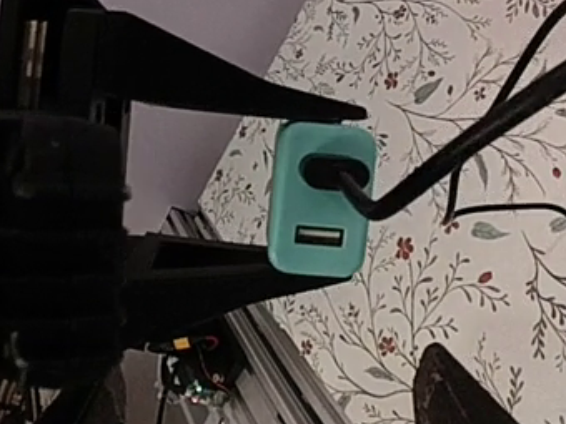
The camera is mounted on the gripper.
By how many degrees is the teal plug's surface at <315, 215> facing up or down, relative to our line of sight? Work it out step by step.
Normal (right, down, forward): (0.05, 0.16, -0.98)
Result: 10° down
